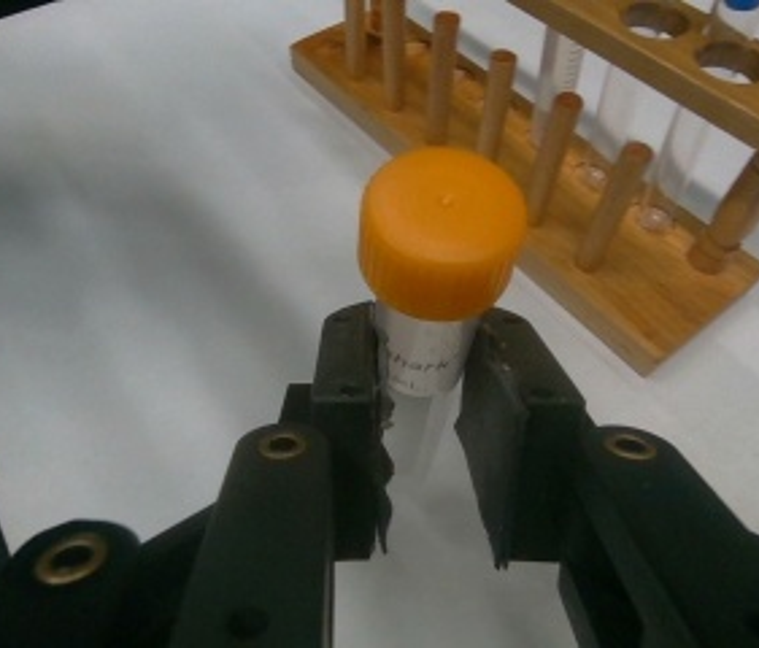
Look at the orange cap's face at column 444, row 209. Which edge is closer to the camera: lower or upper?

The lower edge.

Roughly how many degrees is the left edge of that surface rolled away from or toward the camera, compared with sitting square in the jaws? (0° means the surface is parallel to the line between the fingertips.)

Away from the camera by 1 degree.

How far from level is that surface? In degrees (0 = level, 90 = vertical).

4 degrees.

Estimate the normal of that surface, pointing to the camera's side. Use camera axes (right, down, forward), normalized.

(0.01, -0.48, -0.88)

